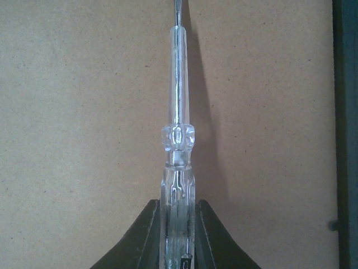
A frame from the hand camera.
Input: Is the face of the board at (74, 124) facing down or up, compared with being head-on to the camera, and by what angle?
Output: 8° down.
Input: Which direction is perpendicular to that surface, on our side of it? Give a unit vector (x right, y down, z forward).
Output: (-0.06, 0.16, -0.99)
